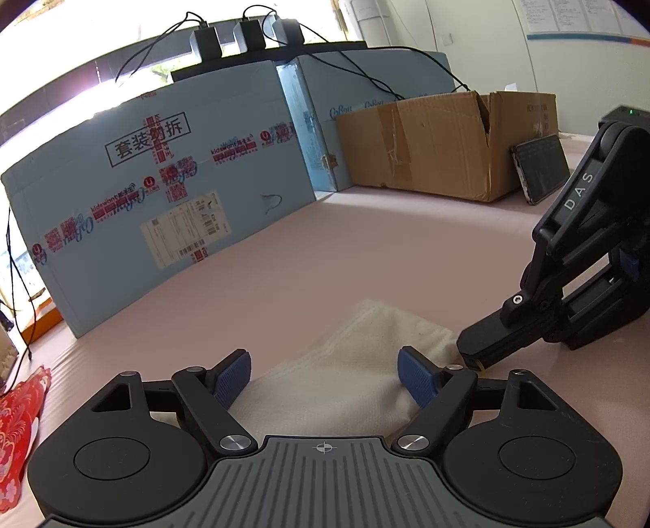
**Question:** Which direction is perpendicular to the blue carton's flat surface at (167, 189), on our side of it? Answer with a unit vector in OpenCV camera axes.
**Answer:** (0.59, 0.18, -0.79)

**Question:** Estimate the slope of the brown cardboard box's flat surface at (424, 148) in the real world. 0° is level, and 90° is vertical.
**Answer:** 89 degrees

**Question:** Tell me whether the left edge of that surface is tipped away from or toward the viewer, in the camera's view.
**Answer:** away

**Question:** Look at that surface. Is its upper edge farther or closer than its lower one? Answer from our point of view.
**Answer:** closer

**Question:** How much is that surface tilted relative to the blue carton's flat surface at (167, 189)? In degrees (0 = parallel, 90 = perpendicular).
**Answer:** 82 degrees

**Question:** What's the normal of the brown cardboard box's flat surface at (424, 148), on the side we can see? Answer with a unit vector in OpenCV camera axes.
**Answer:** (-0.82, 0.45, -0.34)

